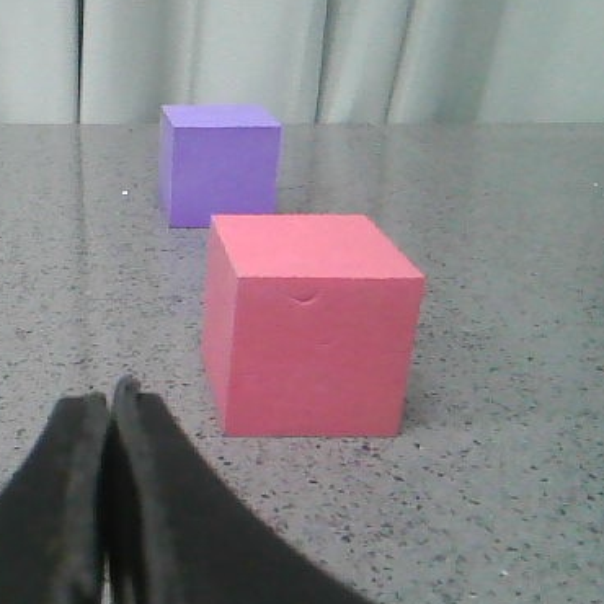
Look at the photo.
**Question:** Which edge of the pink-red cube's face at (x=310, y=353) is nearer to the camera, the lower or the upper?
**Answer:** Upper

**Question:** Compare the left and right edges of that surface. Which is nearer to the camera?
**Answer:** Left

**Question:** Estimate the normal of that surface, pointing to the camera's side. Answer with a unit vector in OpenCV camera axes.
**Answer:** [0.21, 0.44, -0.87]

